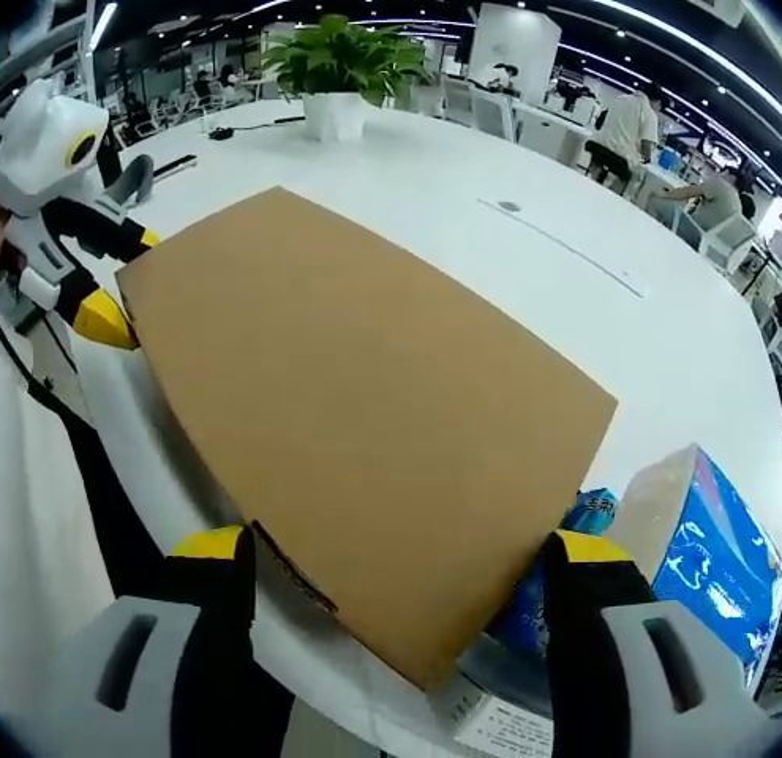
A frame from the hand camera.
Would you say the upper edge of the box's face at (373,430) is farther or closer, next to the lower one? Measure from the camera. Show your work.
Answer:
Normal (right, down, forward): (0.04, -0.56, -0.83)
Result: Farther.
